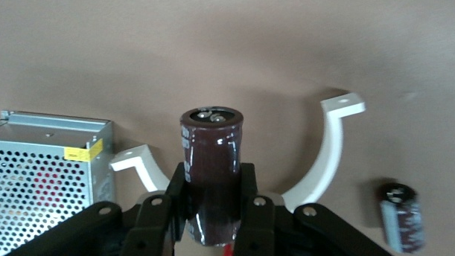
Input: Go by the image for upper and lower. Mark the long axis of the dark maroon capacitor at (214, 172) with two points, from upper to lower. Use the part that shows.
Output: (213, 107) and (215, 245)
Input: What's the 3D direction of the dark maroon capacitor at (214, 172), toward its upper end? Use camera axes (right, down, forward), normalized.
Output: x=-0.01, y=-0.94, z=-0.34
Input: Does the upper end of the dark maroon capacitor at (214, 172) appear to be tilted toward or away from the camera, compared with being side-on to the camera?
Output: Toward the camera
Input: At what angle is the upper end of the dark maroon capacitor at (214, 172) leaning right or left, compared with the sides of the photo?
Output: 1 deg left
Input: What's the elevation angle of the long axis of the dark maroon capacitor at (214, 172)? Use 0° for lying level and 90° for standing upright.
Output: 5 deg
